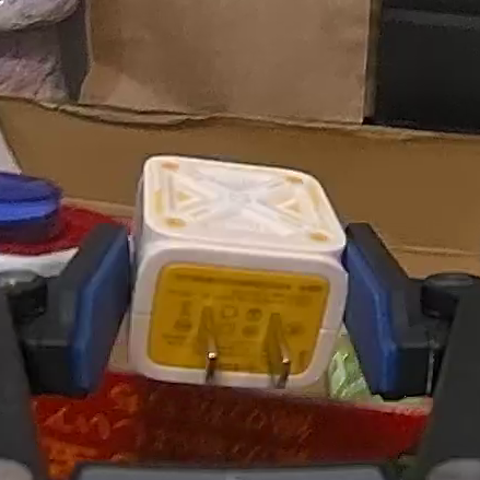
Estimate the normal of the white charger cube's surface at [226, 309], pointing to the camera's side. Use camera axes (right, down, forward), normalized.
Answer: (0.11, 0.35, -0.93)
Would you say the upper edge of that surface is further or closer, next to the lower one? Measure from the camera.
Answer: Closer
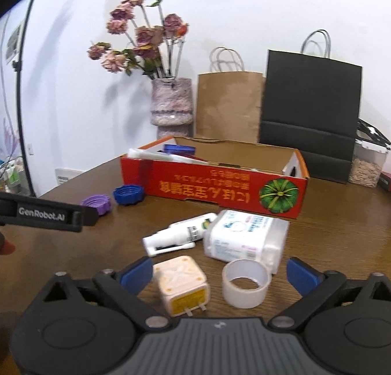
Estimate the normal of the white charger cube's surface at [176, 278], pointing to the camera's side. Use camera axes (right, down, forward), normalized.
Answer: (-0.01, -0.92, -0.39)
